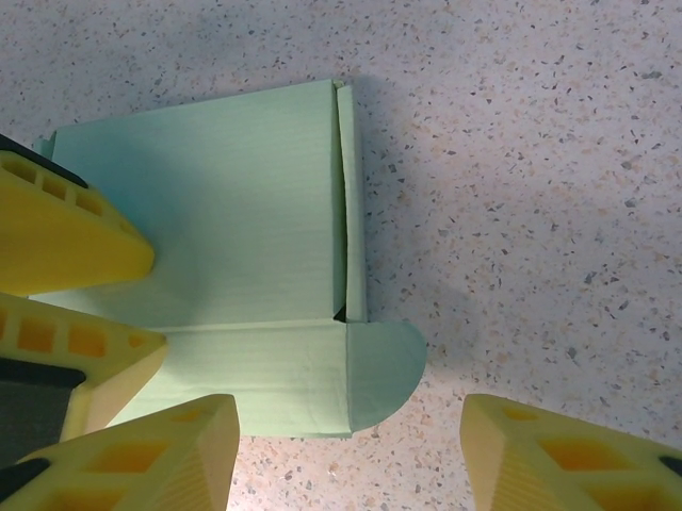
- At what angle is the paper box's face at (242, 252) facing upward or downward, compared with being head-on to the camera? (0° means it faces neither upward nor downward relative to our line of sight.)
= 17 degrees upward
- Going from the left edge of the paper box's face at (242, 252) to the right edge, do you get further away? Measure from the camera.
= no
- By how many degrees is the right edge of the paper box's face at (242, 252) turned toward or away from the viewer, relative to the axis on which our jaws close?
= 12 degrees toward the viewer
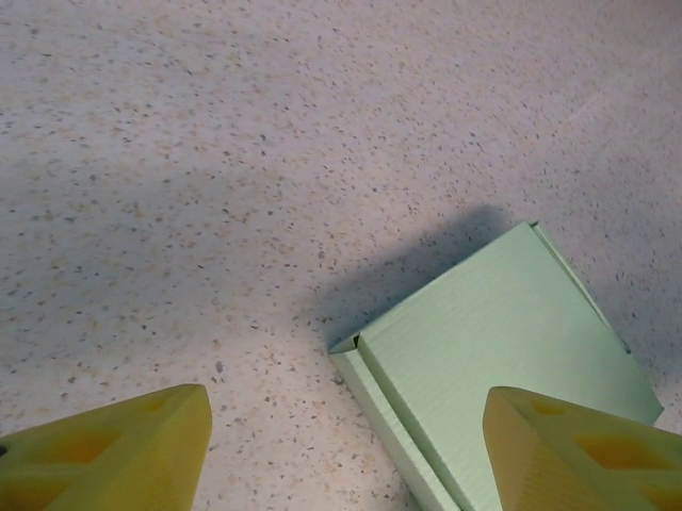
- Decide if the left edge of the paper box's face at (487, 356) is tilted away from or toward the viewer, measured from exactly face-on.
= toward the viewer
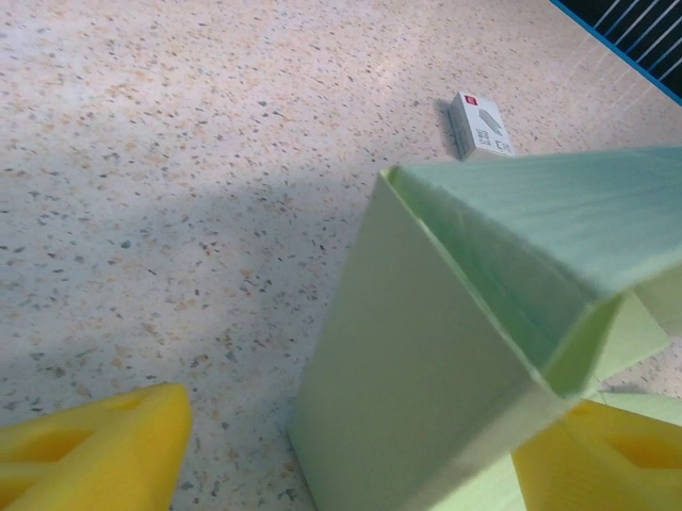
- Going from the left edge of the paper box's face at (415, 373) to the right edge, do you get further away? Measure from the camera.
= no
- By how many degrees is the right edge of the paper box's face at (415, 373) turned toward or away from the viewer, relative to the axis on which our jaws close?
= 58 degrees toward the viewer
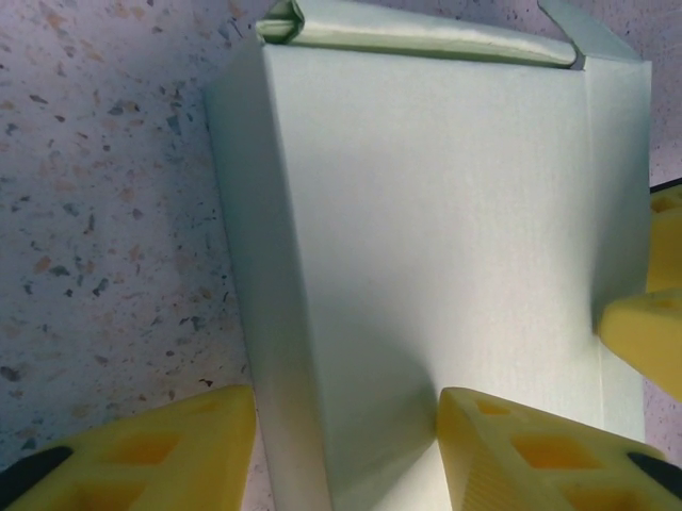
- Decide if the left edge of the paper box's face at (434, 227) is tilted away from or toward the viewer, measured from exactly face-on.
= toward the viewer
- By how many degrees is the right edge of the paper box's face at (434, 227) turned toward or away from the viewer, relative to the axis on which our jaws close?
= 33 degrees away from the viewer
